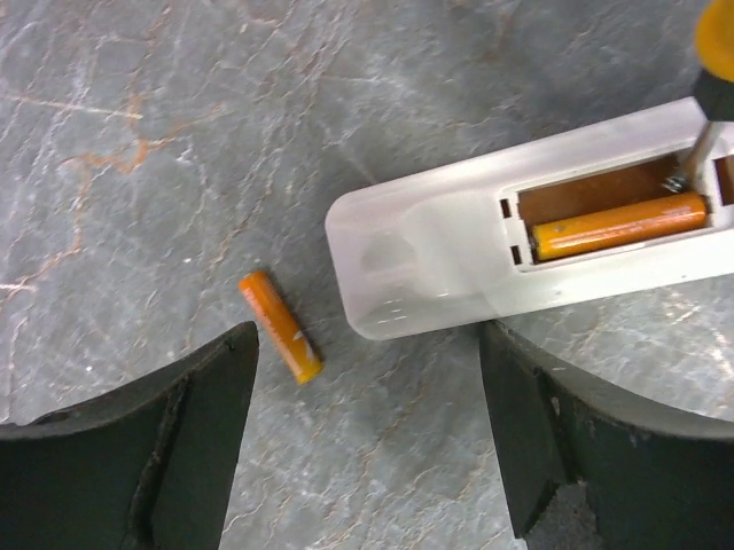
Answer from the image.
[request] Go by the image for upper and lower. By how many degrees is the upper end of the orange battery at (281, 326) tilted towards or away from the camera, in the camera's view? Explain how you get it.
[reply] Ends: upper (248, 274); lower (313, 378)
Axis, lower to upper (right, down, forward): [-0.53, -0.85, 0.03]
Result: Away by 2°
